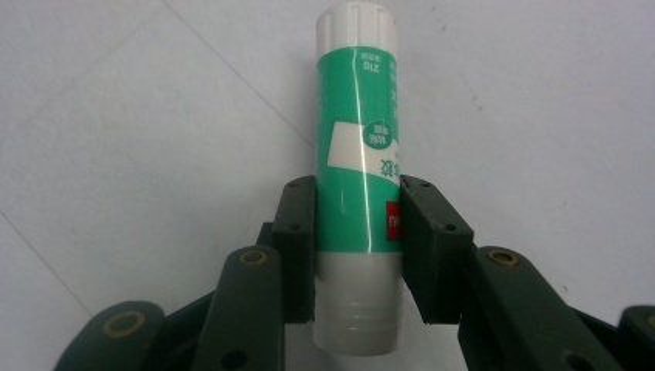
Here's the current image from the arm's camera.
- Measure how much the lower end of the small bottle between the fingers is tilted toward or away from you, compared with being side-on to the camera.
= 6° toward me
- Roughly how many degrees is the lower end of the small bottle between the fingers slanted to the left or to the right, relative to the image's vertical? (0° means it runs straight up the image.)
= 1° to the right
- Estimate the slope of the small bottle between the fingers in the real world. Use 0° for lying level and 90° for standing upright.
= 3°
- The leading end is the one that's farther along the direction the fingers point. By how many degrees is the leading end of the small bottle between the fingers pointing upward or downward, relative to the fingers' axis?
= 68° upward
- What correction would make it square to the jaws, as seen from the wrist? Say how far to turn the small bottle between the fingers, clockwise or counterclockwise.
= turn it 1° clockwise
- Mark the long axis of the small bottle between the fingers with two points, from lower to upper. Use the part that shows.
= <363, 354> and <354, 1>
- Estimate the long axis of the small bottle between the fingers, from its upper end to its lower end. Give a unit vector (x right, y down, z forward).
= [0.02, 1.00, -0.07]
